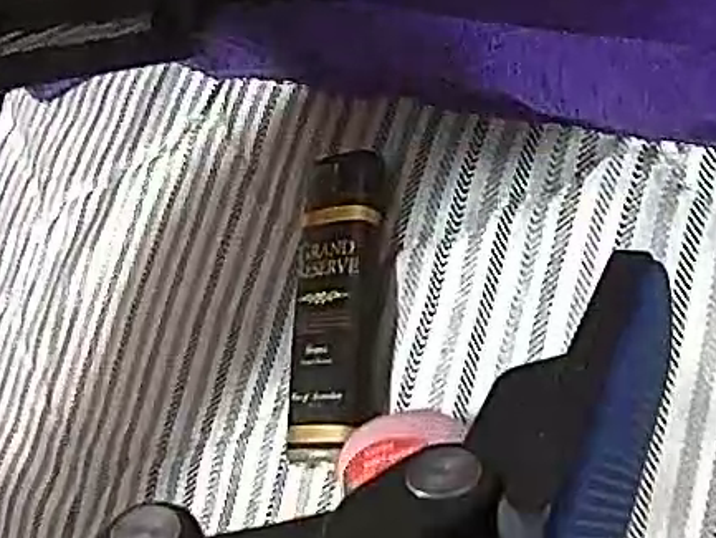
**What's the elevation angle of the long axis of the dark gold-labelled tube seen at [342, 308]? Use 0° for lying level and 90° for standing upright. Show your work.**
Ends: upper [357, 147]; lower [335, 468]
Axis, lower to upper (right, down, forward): [0.10, -0.94, 0.32]
Up: [-0.59, -0.33, -0.73]
Result: 1°

